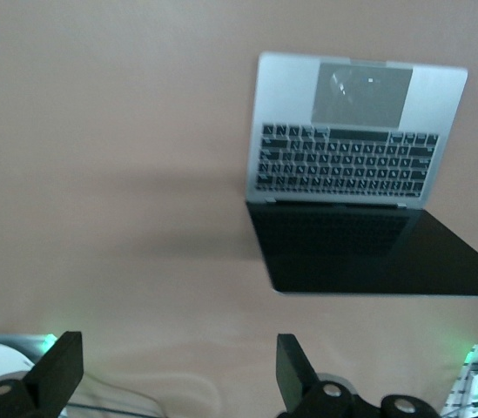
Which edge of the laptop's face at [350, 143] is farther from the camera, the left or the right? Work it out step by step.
Normal (right, down, forward): x=0.17, y=0.36, z=-0.92
Result: The right edge.
